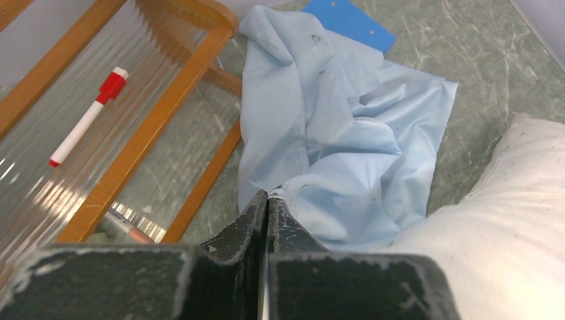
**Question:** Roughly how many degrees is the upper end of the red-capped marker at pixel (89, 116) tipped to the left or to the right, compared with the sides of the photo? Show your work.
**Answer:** Ends: upper (125, 70); lower (51, 166)
Result: To the right by 37°.

